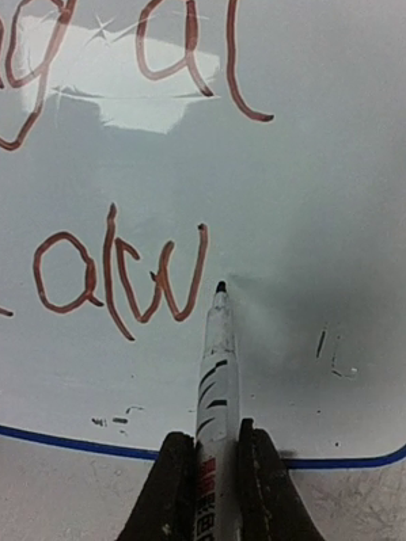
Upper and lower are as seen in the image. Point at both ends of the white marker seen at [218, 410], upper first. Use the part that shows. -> [221, 281] and [215, 540]
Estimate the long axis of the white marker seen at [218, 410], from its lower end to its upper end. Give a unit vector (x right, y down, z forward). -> (0.05, -0.46, 0.89)
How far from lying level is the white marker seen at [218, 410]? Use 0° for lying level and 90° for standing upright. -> 28 degrees
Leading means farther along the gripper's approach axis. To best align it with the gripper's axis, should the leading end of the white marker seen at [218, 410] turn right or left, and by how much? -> turn it 2 degrees left
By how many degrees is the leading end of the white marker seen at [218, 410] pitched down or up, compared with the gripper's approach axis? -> 5 degrees down
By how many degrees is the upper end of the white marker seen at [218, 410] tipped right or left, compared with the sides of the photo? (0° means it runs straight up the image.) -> 1 degree right
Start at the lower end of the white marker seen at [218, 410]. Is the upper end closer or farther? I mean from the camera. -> farther
